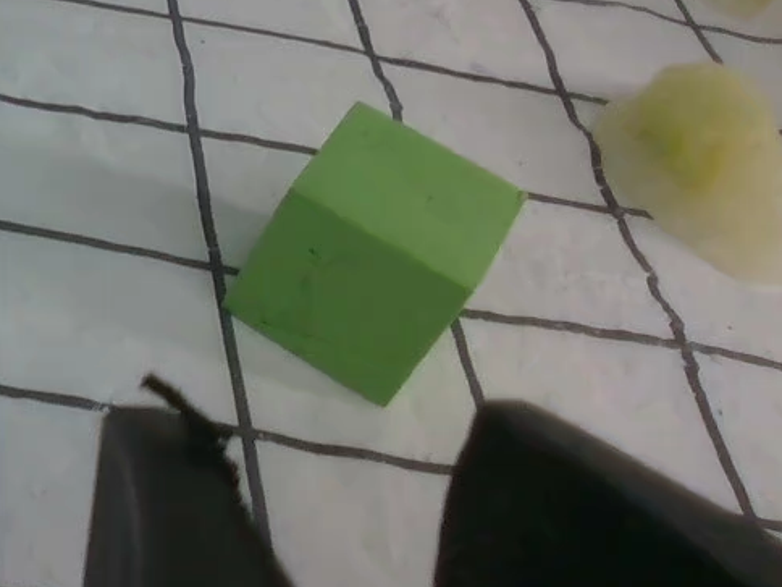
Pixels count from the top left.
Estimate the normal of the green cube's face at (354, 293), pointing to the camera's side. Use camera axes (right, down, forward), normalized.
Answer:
x=-0.30, y=0.52, z=-0.80
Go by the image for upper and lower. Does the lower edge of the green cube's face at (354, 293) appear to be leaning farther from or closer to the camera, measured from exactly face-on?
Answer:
Farther
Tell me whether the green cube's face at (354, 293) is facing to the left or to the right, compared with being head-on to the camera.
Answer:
Left
